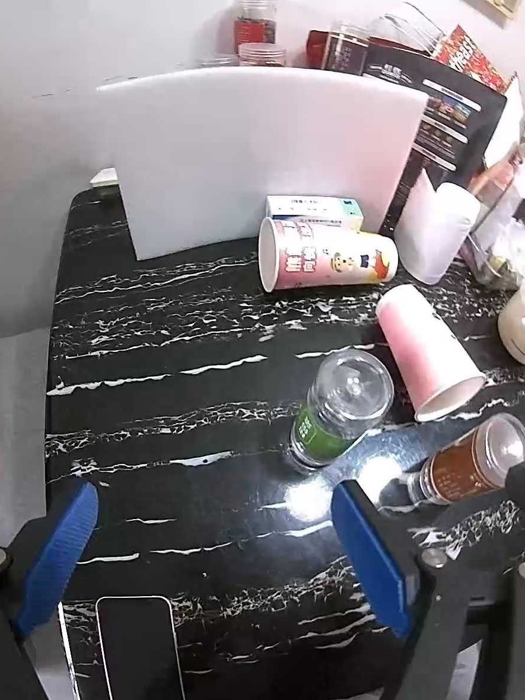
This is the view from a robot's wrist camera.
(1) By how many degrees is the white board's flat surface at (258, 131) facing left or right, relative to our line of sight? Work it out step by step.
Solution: Normal (right, down, forward): [0.14, 0.90, -0.42]
Result: Right by 11°
